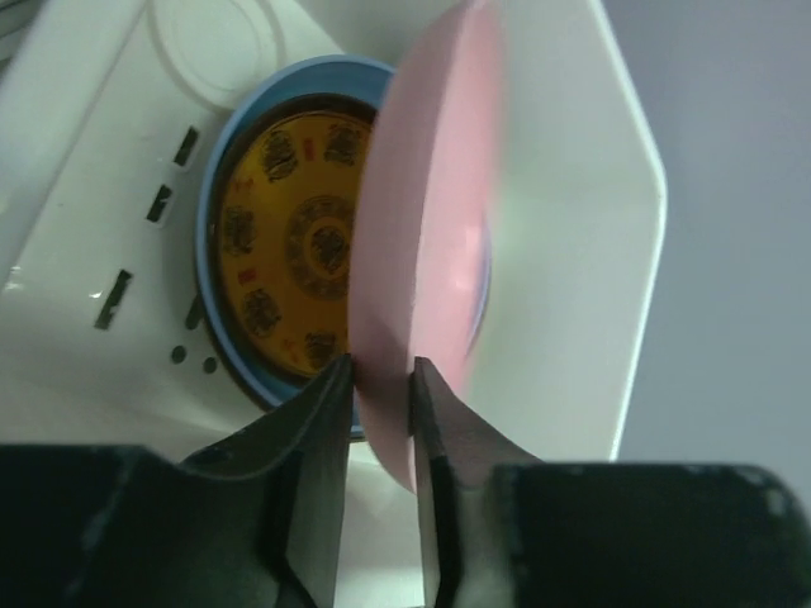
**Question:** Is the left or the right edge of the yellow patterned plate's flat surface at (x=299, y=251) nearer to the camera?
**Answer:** left

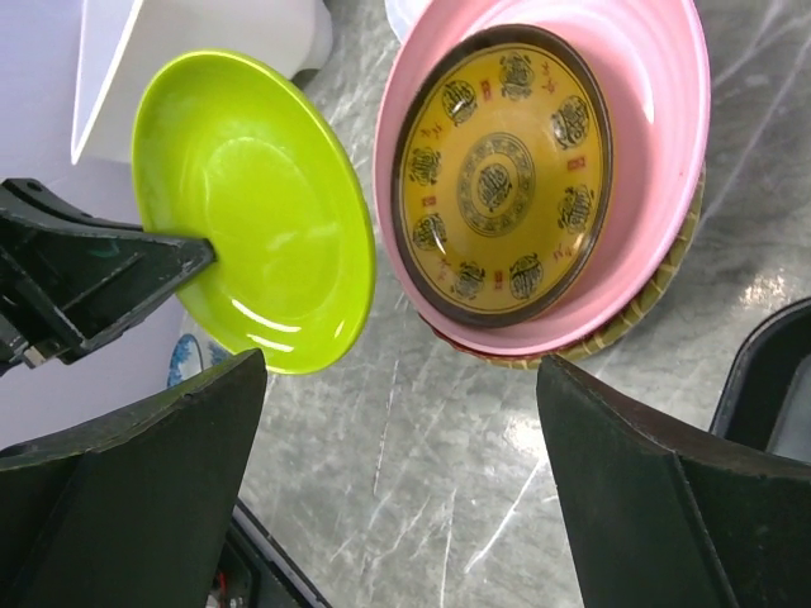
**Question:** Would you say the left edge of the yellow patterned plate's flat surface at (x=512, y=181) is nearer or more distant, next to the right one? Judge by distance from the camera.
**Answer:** more distant

